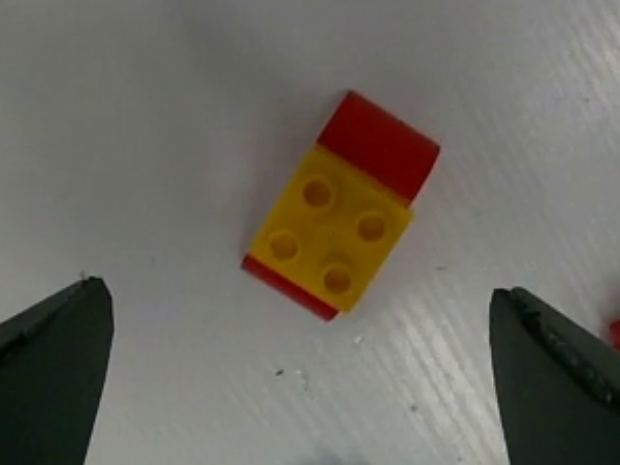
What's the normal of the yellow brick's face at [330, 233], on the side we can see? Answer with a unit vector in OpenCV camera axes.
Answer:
(-0.11, 0.16, -0.98)
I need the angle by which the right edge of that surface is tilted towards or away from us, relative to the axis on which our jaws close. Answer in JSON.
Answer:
{"direction": "towards", "degrees": 5}
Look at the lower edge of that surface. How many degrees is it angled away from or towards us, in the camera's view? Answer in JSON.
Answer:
{"direction": "away", "degrees": 9}
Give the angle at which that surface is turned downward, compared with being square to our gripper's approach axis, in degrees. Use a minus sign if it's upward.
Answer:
-43
